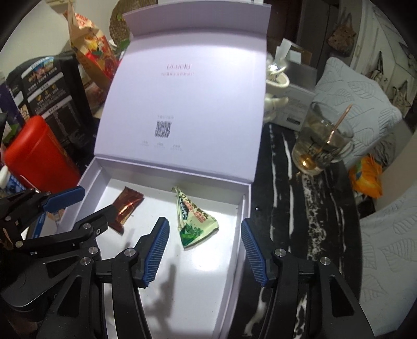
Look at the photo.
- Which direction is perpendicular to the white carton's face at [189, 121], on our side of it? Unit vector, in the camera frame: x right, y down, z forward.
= [-0.11, 0.00, -0.99]
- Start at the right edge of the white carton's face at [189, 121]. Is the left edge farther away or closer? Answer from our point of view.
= farther away
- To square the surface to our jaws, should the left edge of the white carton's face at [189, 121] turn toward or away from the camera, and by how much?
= turn it 8° toward the camera
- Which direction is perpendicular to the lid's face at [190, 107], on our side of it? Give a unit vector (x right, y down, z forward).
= [-0.11, 0.00, -0.99]
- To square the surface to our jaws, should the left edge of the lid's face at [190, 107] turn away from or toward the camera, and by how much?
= turn it 8° toward the camera
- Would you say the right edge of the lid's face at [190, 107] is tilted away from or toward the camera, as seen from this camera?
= toward
